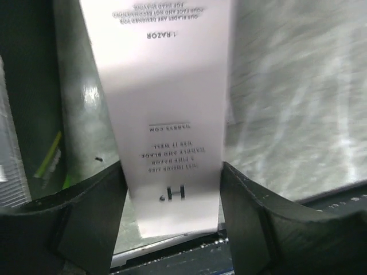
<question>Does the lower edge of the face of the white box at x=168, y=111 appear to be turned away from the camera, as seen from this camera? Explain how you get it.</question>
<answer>Normal (right, down, forward): (0.10, 0.55, -0.83)
Result: Yes.</answer>
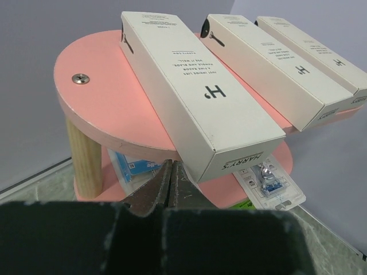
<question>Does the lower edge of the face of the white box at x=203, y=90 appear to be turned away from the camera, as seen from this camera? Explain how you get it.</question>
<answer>Normal (right, down, forward): (0.24, -0.65, -0.73)
Result: No.</answer>
